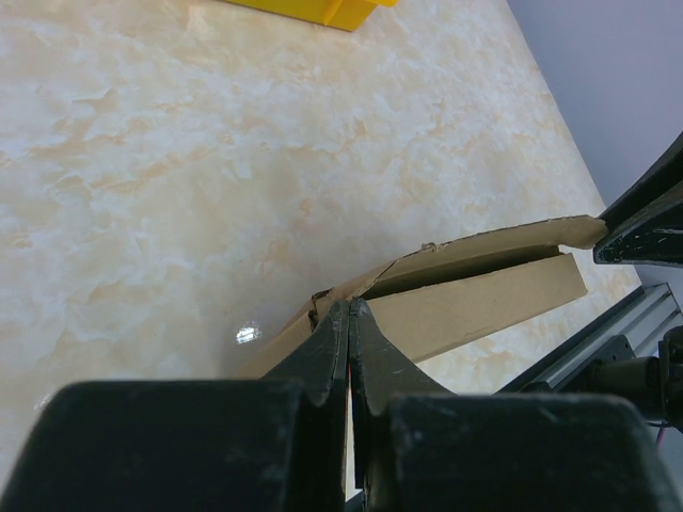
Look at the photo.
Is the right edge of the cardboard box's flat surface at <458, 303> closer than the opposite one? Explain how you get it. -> Normal (right, down, forward): [0.54, -0.15, -0.83]
Result: No.
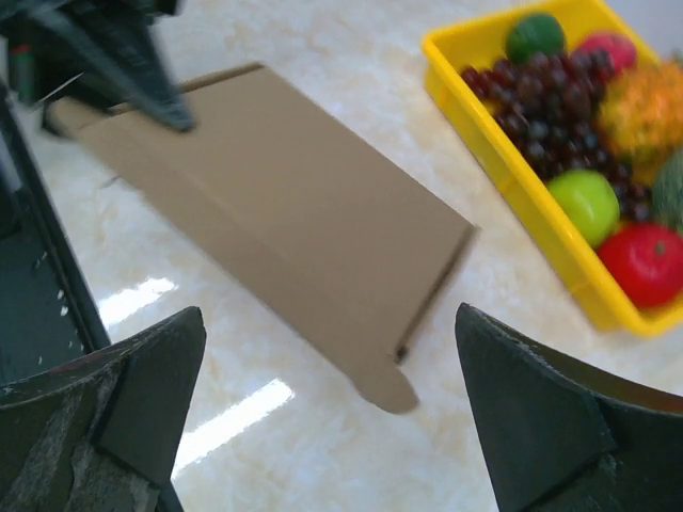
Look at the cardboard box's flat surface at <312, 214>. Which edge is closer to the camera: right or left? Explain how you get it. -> Normal (right, down, forward): [0.39, -0.58, -0.72]
Result: The left edge.
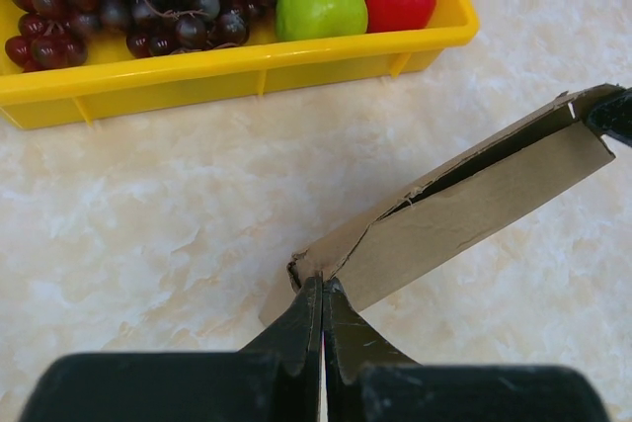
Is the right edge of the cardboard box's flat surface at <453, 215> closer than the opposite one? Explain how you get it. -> Normal (right, down, forward): [0.29, -0.18, -0.94]
Result: No.
